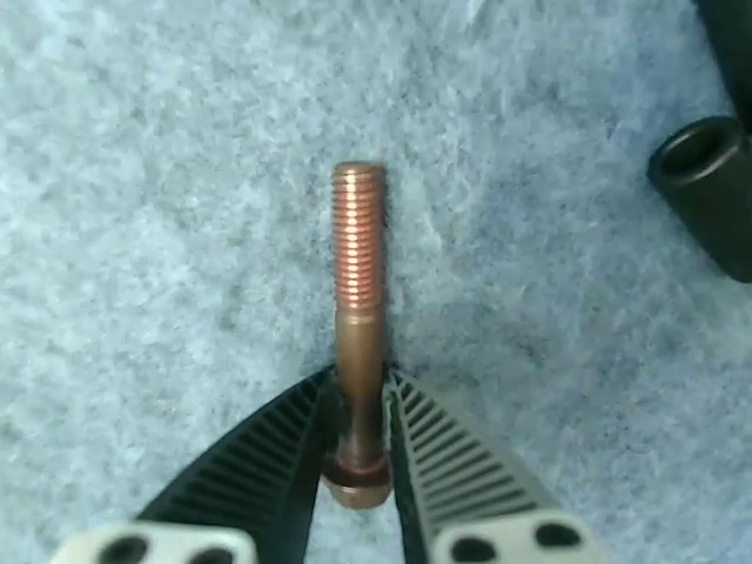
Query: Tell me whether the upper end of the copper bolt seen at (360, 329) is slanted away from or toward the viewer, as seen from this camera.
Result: Toward
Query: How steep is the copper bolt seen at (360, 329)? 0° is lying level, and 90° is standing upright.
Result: 7°
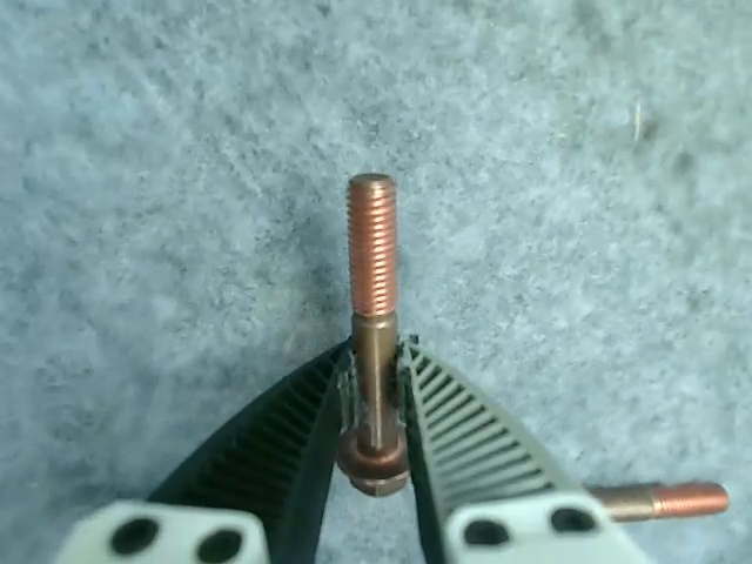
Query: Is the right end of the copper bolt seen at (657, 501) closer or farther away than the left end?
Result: Farther away
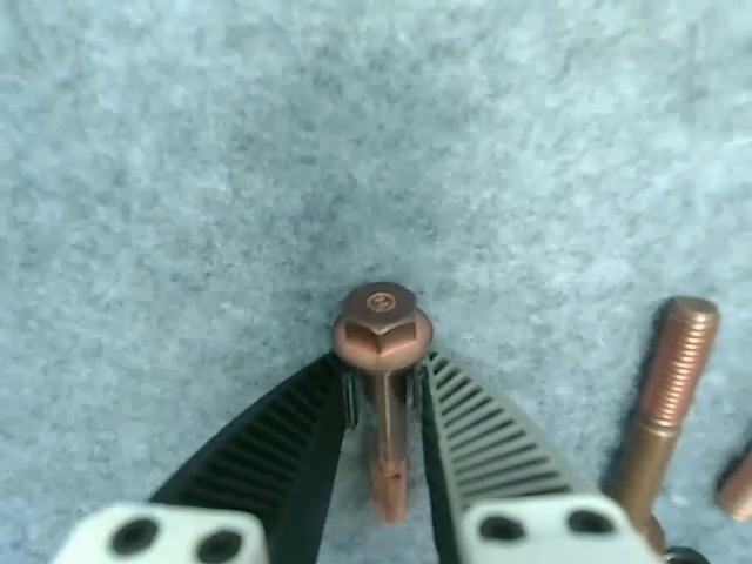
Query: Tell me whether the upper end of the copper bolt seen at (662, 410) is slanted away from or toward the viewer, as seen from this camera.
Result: Toward
